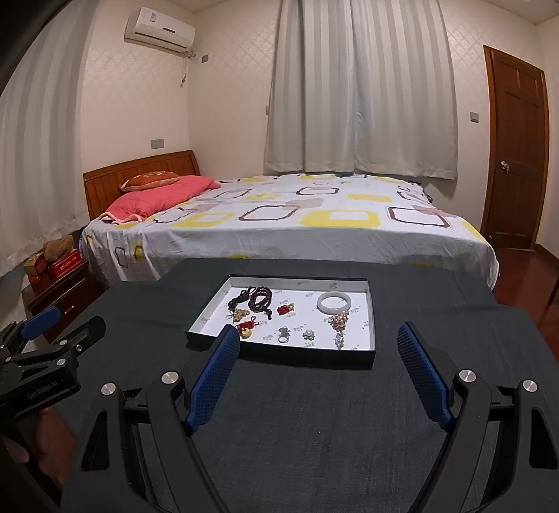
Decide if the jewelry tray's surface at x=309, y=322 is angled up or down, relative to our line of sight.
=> up
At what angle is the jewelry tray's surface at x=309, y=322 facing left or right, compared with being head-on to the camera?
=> left by 5°
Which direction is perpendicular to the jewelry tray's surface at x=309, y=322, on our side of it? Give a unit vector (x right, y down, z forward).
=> (-0.11, -0.89, -0.43)
